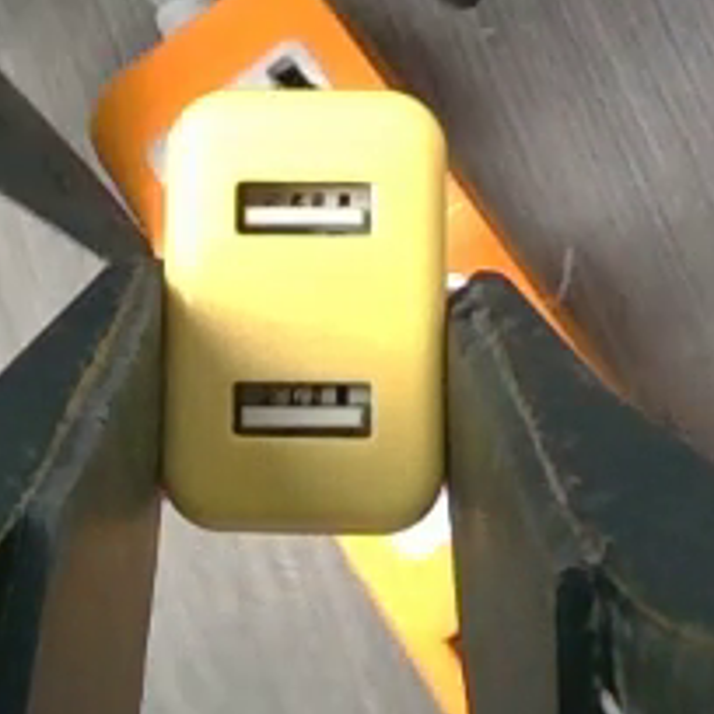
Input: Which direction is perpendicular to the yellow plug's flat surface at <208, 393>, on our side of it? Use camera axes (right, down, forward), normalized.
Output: [-0.04, 0.10, -0.99]
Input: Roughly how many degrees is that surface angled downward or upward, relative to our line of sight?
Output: Down by 7 degrees
